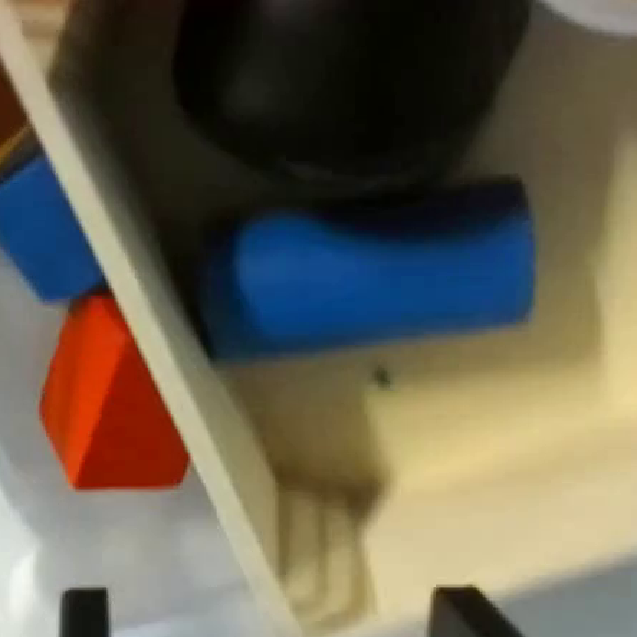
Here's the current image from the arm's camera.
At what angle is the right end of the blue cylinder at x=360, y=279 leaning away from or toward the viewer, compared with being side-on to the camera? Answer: 9° away.
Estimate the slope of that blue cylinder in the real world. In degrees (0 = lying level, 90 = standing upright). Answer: 1°.
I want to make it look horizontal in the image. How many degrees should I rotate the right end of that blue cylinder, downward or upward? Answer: Turn it 9° down.
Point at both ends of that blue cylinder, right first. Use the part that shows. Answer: x=536, y=250 and x=199, y=306
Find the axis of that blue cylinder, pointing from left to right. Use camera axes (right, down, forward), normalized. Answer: (0.98, -0.14, 0.11)
